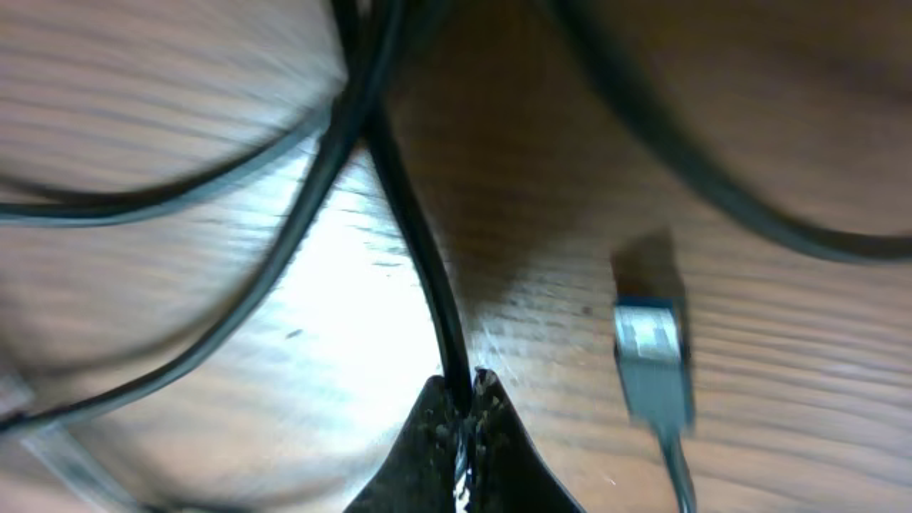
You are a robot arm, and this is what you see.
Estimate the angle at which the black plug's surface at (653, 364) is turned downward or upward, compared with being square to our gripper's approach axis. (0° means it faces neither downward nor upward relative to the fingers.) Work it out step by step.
Normal (right, down, forward): (-0.08, 0.52, -0.85)
Fingers: (0.00, -0.42, 0.91)
Result: down by 7°
